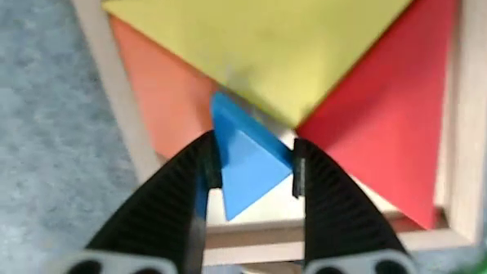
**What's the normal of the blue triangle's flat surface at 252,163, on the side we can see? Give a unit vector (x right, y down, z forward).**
x=-0.27, y=0.53, z=-0.80

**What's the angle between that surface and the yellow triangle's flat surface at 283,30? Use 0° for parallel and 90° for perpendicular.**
10 degrees.

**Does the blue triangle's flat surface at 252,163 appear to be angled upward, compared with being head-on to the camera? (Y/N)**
N

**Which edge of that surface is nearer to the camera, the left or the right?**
Right.

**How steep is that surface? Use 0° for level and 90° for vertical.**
10 degrees.

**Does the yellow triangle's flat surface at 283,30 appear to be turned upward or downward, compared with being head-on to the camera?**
Down.

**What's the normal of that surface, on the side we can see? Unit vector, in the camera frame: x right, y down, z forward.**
x=-0.09, y=0.55, z=-0.83

